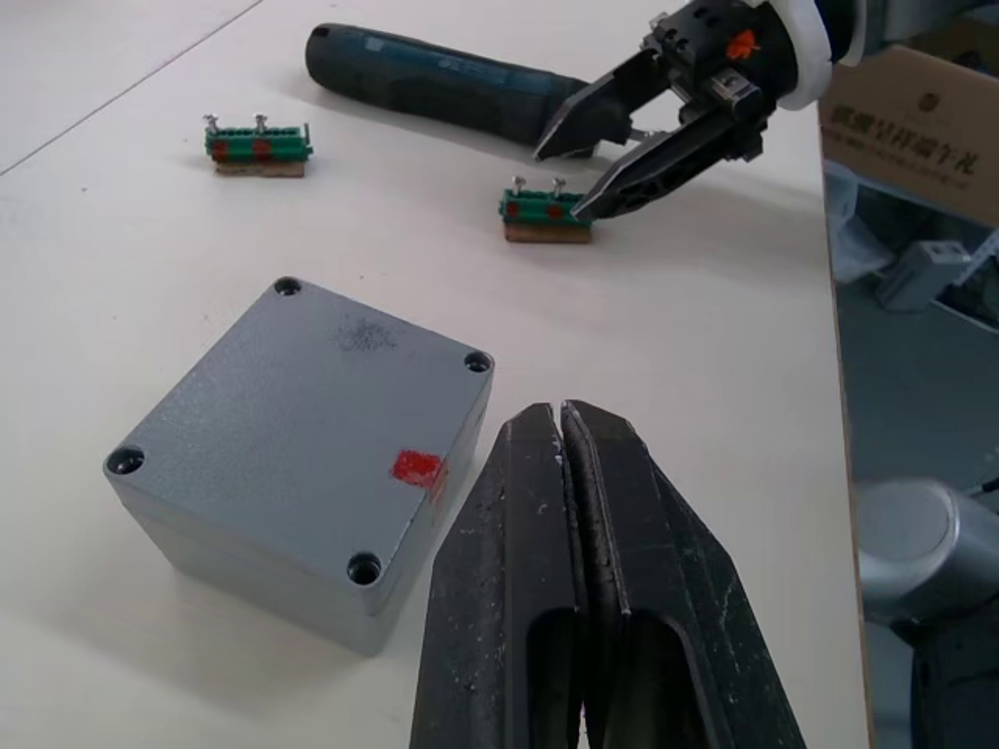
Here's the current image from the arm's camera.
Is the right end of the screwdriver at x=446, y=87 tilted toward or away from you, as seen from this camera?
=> toward
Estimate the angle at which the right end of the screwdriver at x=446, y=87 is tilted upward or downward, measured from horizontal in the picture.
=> down by 14°
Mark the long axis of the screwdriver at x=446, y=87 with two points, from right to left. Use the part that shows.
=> x=576, y=121 and x=306, y=51
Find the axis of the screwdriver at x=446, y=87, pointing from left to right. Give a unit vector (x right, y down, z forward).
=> x=0.95, y=0.29, z=-0.08
